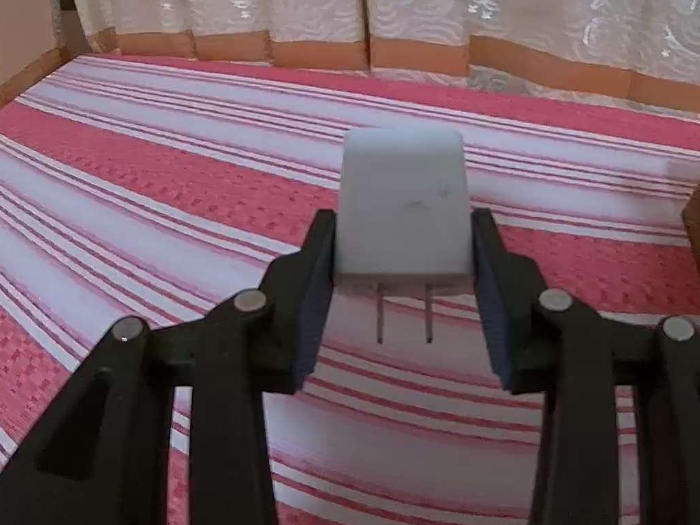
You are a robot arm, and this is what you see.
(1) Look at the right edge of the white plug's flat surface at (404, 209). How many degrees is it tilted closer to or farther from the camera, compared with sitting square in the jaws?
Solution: 0 degrees
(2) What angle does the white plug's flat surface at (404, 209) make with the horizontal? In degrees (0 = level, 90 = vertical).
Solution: 21 degrees
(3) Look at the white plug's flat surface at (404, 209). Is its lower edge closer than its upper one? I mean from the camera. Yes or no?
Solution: yes
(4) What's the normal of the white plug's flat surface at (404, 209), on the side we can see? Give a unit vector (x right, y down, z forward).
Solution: x=-0.10, y=-0.32, z=-0.94
